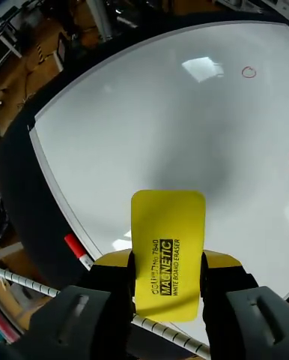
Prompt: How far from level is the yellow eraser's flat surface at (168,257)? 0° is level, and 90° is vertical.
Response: 6°

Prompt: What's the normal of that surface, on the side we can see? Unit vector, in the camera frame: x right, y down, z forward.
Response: x=-0.16, y=-0.13, z=-0.98

